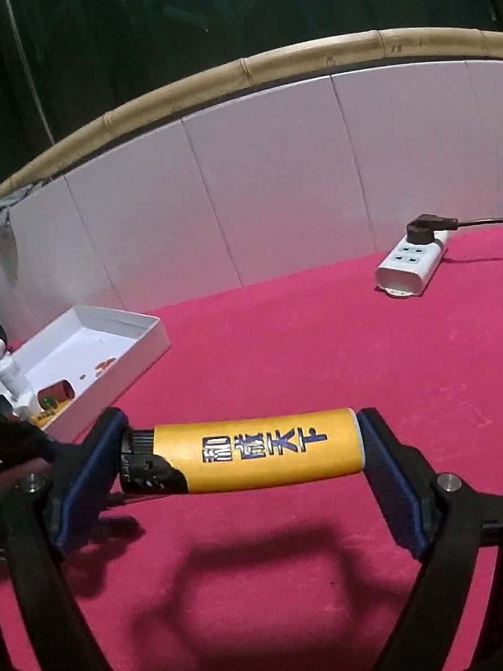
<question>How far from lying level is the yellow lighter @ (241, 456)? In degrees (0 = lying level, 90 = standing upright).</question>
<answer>18°</answer>
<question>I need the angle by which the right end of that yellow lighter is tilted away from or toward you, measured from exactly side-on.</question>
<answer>2° away from me</answer>
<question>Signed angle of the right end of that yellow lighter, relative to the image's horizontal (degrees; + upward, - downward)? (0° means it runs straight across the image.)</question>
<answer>4</answer>
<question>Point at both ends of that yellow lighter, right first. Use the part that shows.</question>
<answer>(362, 441) and (119, 460)</answer>
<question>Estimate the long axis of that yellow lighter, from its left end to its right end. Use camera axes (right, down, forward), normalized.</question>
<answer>(0.99, -0.07, 0.08)</answer>
